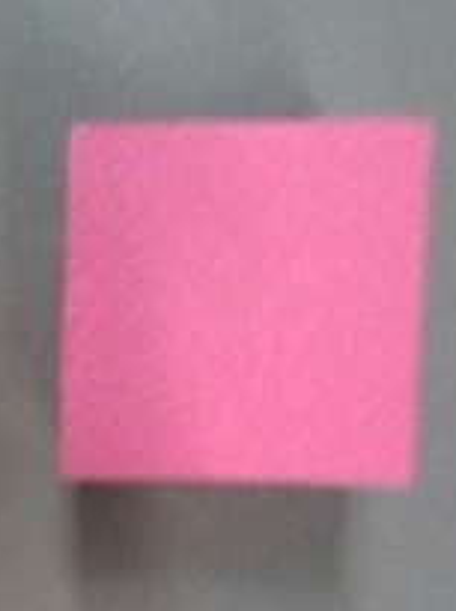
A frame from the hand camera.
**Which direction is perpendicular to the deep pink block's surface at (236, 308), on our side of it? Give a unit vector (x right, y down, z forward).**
x=0.08, y=-0.17, z=-0.98

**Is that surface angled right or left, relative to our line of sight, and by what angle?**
right by 5 deg

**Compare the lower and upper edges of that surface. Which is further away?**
the upper edge

